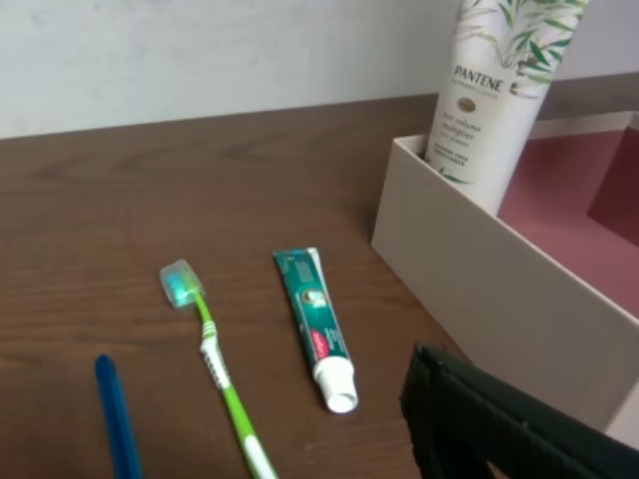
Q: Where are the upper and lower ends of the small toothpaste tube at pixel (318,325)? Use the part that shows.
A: (293,247) and (344,412)
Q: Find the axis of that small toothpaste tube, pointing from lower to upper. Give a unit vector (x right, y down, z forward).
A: x=-0.21, y=-0.59, z=0.78
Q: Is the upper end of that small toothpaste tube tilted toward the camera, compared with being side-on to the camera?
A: no
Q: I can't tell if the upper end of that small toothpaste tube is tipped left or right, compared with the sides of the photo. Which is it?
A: left
